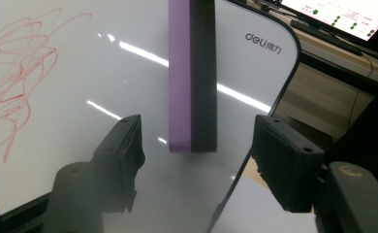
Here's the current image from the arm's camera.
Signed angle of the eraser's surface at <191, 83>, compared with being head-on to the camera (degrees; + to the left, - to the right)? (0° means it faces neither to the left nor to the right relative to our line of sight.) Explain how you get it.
Normal (right, down, forward): (-0.01, 0.01, -1.00)
Result: 0
